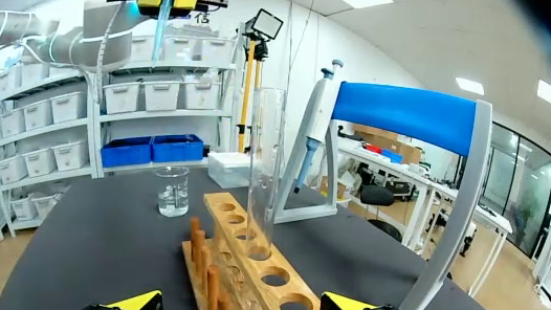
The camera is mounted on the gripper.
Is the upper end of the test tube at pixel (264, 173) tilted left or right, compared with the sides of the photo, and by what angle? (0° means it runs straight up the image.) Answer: 4 degrees right
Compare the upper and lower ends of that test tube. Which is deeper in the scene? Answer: Lower
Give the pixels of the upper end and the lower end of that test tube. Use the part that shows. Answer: (270, 88) and (257, 260)
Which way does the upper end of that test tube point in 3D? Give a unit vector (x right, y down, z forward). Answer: (0.09, -0.98, -0.18)
